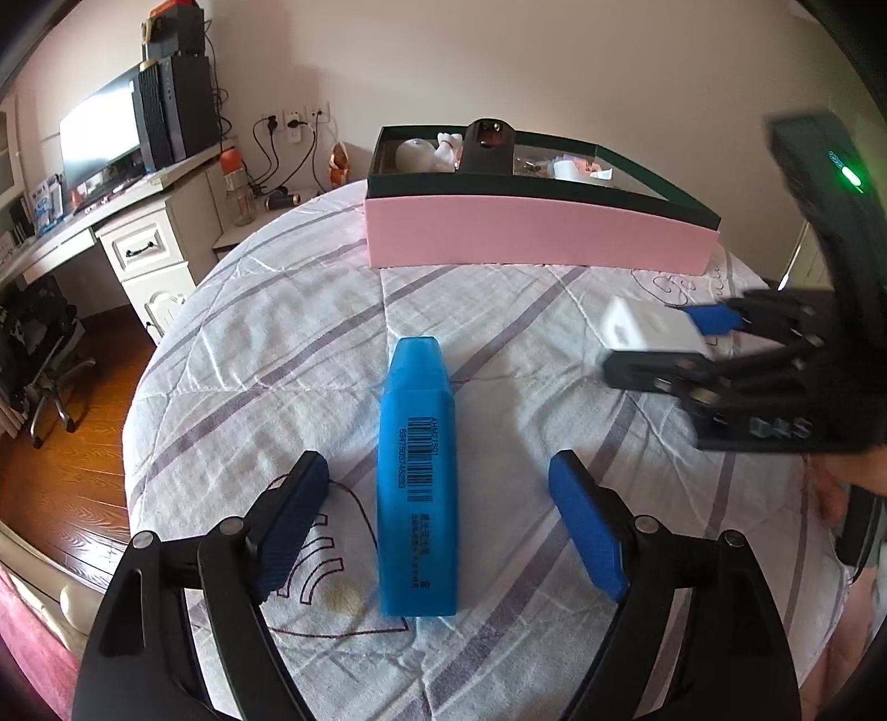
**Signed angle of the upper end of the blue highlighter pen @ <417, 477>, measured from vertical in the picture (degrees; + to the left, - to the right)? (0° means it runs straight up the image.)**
0

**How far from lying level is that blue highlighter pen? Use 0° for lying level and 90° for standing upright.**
6°

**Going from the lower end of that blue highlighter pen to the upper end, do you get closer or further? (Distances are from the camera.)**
further

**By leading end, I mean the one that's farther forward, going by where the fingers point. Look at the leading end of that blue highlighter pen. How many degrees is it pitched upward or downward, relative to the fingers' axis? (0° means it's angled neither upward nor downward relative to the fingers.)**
up by 38°

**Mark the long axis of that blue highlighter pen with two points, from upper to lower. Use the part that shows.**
<418, 336> and <419, 616>

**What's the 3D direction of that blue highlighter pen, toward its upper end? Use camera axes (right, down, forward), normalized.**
x=-0.04, y=-0.79, z=0.61

